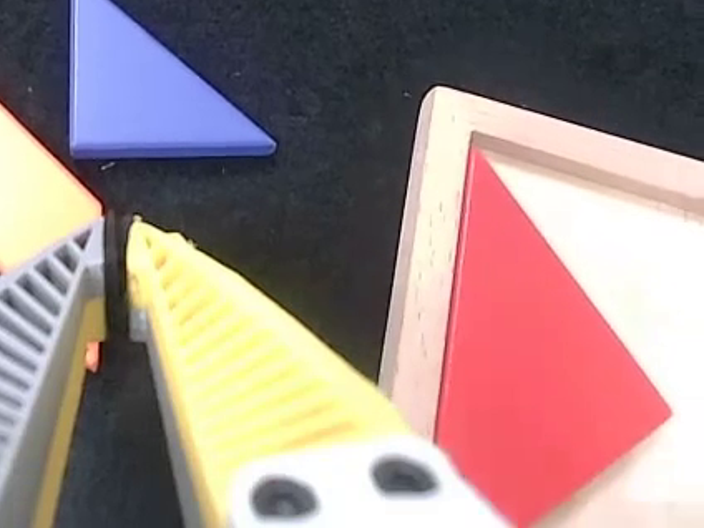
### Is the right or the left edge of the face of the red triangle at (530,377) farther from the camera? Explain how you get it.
Normal (right, down, forward): [0.32, -0.22, -0.92]
Result: Right

